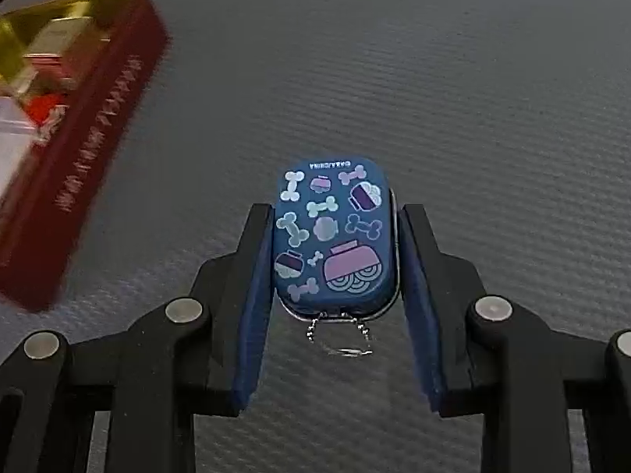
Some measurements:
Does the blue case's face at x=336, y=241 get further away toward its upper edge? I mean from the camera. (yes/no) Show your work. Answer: Normal (right, down, forward): [-0.14, -0.36, -0.92]
Result: Yes
